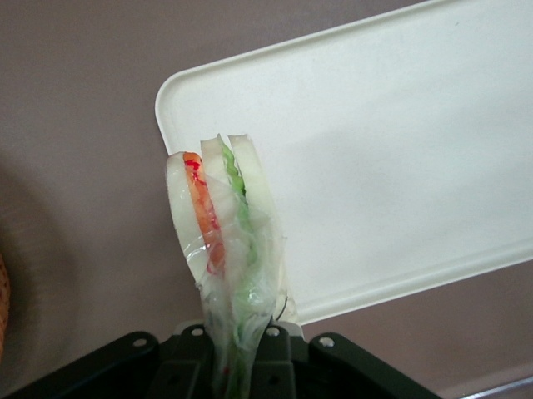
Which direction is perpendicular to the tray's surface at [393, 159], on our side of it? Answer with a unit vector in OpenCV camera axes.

[0.05, 0.18, -0.98]

